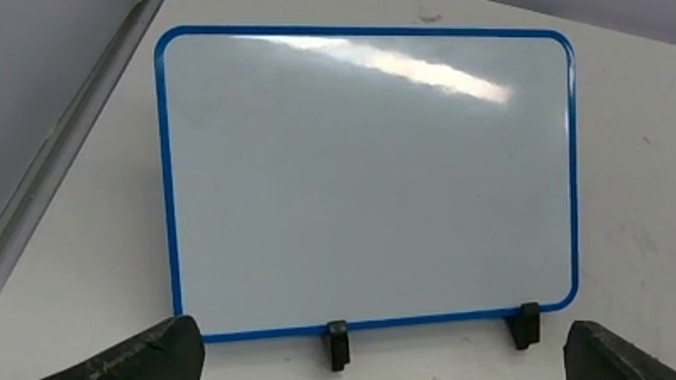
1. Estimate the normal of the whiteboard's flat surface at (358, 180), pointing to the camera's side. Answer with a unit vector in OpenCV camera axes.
(0.14, 0.01, -0.99)
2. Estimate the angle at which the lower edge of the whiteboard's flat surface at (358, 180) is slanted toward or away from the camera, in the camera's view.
0°.
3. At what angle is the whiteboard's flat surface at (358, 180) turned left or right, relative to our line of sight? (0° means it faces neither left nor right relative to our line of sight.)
Right by 10°.
